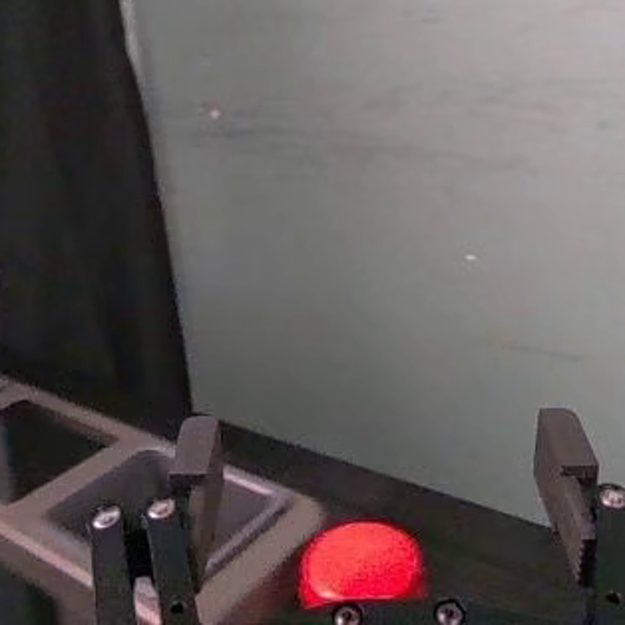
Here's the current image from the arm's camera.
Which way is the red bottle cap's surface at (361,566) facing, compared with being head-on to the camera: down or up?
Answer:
Up.
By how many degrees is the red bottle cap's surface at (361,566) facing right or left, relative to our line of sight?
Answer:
Left by 5°.
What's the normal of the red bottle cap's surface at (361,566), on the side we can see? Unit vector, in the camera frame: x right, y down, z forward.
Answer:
x=-0.09, y=-0.83, z=-0.55
